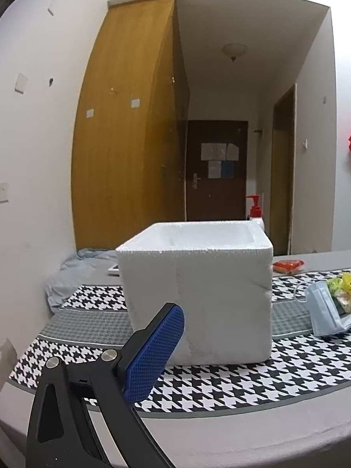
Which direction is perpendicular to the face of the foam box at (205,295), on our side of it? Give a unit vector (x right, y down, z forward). (-0.20, 0.22, -0.96)
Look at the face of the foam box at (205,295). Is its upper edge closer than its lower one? Yes.
